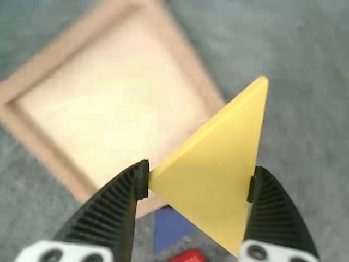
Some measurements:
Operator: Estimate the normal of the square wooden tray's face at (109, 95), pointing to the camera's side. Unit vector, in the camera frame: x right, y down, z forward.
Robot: [0.02, 0.37, -0.93]
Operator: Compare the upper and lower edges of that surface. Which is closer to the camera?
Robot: The upper edge
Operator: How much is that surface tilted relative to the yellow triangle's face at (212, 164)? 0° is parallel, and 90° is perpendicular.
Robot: 6 degrees
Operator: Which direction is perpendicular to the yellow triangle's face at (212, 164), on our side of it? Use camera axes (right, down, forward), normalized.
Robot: [0.08, 0.44, -0.89]
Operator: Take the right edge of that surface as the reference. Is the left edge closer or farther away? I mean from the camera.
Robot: Closer
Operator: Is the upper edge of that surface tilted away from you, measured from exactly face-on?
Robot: Nope
